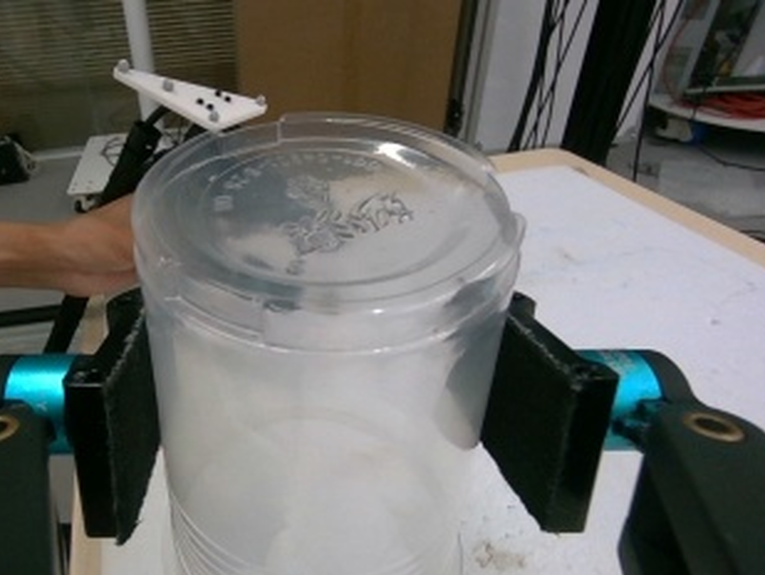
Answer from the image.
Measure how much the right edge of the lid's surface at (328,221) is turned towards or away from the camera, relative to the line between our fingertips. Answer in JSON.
{"direction": "towards", "degrees": 2}

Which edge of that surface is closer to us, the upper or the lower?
the lower edge

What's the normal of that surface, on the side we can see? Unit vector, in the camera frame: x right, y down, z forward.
x=0.12, y=-0.75, z=-0.66

